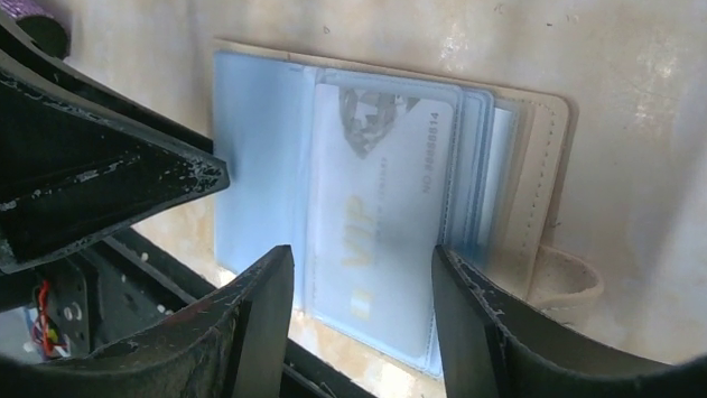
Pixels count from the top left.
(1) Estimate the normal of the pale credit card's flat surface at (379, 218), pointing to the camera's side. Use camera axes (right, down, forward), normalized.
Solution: (-0.60, 0.18, -0.78)
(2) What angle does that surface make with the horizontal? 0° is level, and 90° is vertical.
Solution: 3°
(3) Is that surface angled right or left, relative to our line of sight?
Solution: left
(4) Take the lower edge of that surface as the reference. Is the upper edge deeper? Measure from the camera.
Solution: no
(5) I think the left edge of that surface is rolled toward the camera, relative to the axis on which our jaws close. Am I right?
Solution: no
